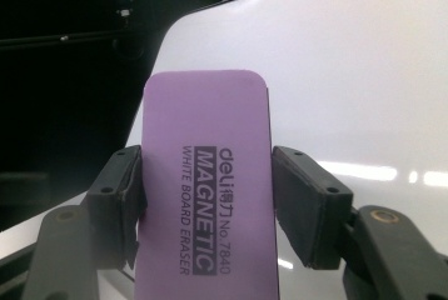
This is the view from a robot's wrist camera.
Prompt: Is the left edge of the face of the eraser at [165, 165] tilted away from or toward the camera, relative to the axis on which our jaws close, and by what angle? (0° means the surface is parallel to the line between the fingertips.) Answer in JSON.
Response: {"direction": "toward", "degrees": 4}

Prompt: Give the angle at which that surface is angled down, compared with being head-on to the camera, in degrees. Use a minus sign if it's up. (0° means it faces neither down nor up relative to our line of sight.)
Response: -1

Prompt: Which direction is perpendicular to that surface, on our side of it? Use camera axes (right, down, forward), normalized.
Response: x=0.23, y=-0.08, z=-0.97

